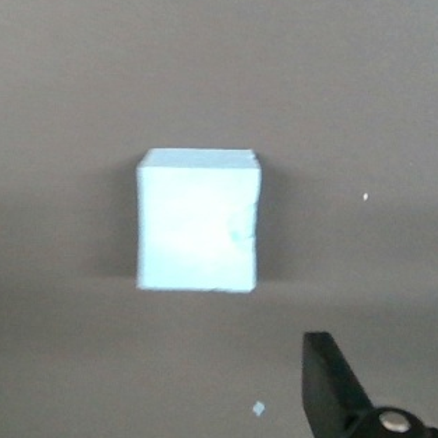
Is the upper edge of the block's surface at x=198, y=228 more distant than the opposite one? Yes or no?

No.

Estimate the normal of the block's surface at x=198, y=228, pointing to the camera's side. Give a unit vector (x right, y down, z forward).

x=0.02, y=0.25, z=-0.97

